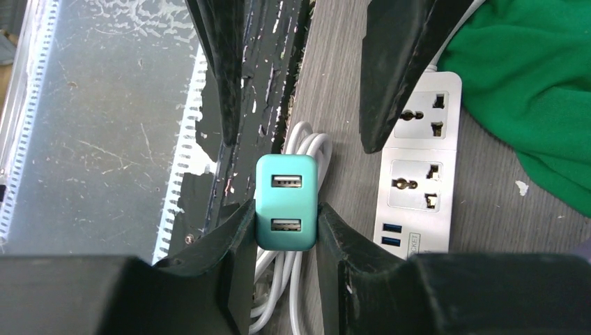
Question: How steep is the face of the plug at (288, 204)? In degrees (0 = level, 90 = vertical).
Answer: 26°

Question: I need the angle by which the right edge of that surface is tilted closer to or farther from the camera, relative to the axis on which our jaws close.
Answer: 0°

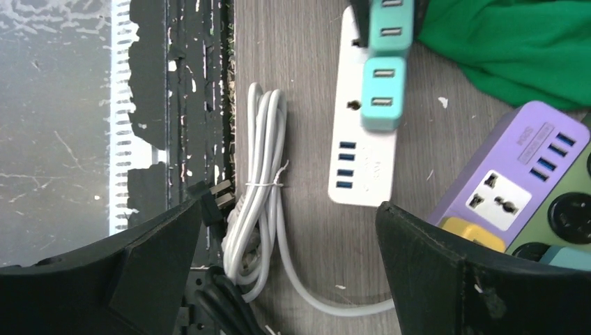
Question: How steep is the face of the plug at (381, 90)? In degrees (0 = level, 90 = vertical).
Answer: 5°

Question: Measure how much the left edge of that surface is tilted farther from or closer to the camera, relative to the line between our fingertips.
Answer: 15° farther

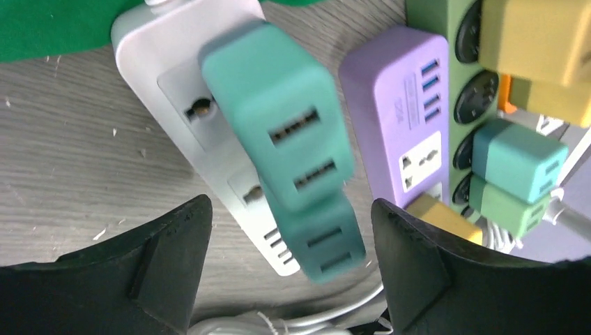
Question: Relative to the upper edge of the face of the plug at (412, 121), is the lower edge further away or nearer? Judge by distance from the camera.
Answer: Further away

